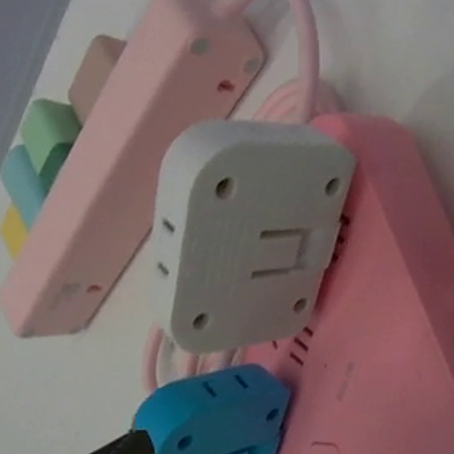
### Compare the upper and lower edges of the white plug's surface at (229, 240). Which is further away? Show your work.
Normal (right, down, forward): (0.51, 0.44, -0.74)
Result: Lower.

